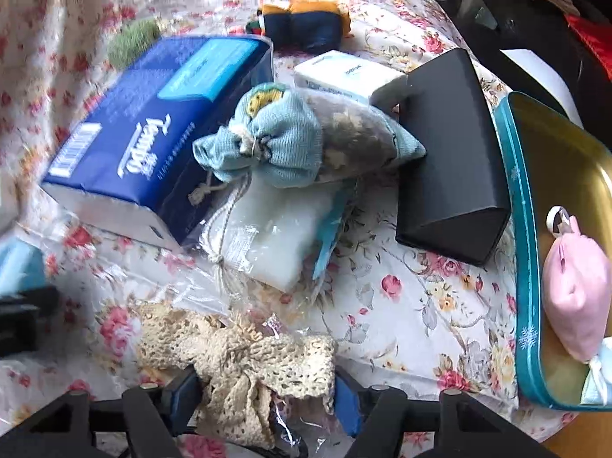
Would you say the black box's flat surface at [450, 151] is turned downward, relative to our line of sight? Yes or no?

no

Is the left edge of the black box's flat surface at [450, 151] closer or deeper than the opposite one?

deeper

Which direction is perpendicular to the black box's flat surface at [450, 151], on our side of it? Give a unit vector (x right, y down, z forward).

[-0.74, -0.44, -0.50]

